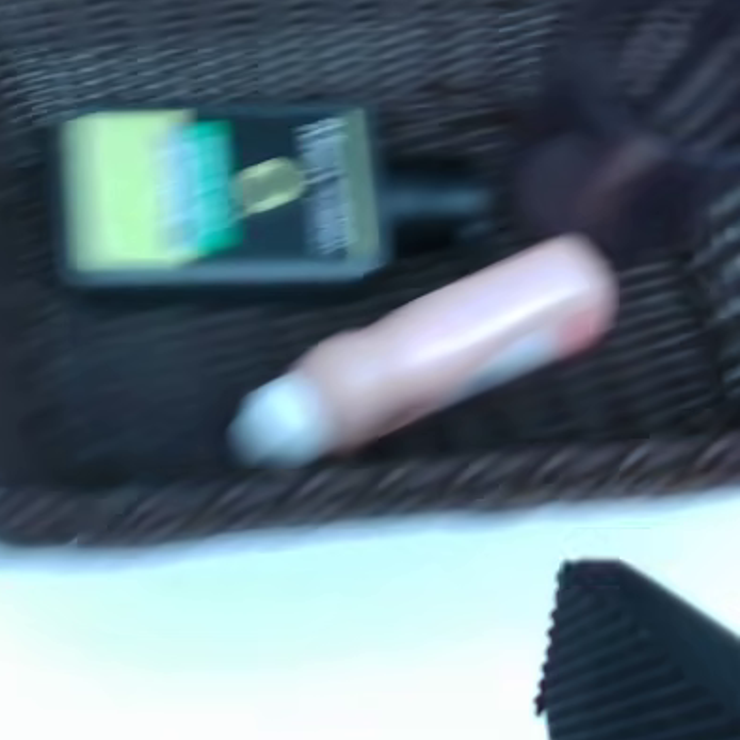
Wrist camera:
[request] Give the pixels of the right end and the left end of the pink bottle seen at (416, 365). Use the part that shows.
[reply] (613, 275) and (234, 448)
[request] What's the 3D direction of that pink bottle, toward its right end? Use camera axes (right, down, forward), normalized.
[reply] x=0.87, y=-0.41, z=0.28
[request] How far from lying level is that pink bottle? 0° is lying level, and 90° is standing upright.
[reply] 1°.
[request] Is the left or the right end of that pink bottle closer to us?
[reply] The left end.
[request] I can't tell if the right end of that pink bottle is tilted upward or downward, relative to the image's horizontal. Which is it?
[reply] Upward.
